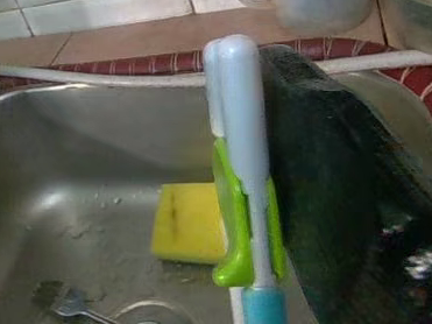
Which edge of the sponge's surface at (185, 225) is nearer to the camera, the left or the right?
The right edge

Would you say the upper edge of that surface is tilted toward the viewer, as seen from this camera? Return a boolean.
False

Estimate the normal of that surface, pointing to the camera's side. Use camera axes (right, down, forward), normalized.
(-0.31, -0.50, -0.81)

